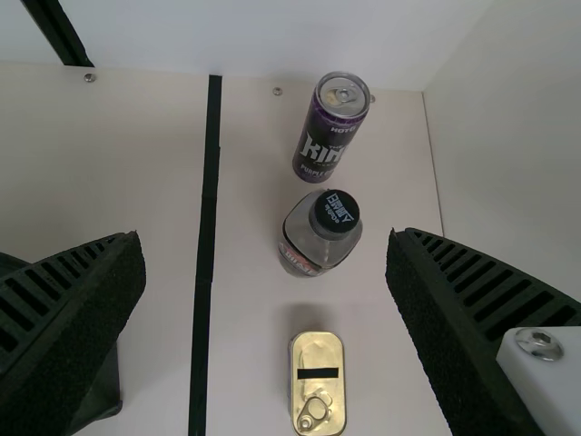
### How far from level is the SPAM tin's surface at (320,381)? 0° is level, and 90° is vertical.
2°.

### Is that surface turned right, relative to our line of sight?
Yes.

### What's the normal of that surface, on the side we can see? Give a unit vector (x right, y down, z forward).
x=0.10, y=-0.29, z=-0.95

